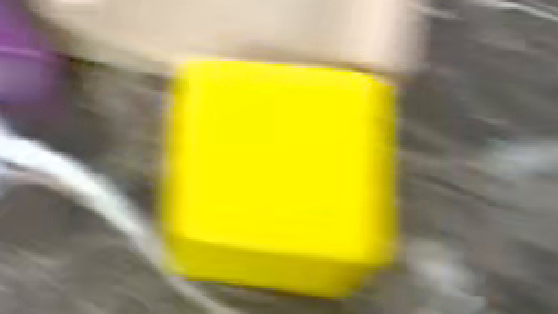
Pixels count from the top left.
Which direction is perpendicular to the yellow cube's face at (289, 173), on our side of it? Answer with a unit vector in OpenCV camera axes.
x=0.13, y=-0.24, z=-0.96
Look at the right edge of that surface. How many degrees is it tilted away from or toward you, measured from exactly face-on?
8° away from me
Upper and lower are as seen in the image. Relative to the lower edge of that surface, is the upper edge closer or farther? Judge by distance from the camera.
Farther
